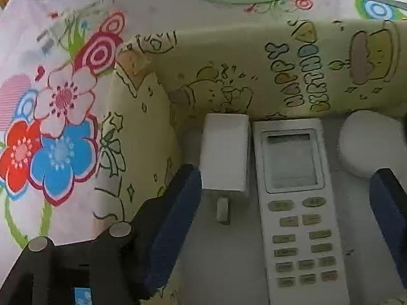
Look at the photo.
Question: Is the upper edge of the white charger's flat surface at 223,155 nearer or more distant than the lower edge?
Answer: More distant.

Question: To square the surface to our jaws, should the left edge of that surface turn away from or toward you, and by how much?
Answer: Turn it 4° away from me.

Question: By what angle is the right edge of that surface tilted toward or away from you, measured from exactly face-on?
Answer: 5° toward.

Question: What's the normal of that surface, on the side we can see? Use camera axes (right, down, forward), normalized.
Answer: x=-0.14, y=-0.34, z=-0.93

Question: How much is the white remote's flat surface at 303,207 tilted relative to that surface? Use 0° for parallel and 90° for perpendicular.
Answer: 2°.

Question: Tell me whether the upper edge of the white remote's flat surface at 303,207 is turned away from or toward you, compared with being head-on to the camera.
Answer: Away.

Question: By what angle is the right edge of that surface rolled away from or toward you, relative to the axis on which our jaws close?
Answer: 6° away.

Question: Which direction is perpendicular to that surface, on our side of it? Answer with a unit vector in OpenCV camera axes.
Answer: x=-0.11, y=-0.35, z=-0.93

